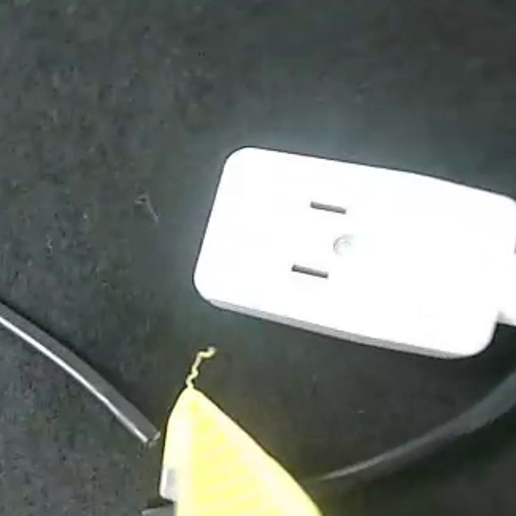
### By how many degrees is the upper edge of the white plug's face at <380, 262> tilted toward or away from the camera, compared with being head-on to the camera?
6° away

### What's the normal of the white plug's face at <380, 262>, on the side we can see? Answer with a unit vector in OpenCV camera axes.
(0.01, -0.12, -0.99)

